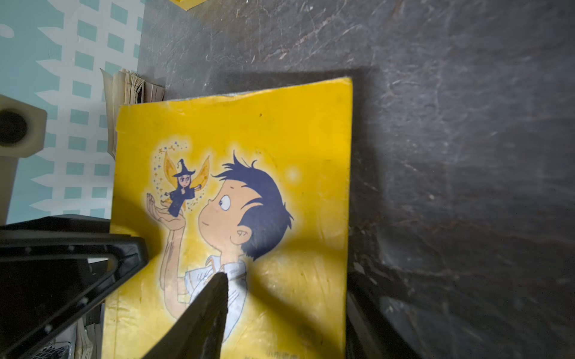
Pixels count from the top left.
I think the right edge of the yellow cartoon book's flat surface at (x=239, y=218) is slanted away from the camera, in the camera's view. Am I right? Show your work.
Normal (right, down, forward): (-0.35, -0.03, -0.94)
Result: Nope.
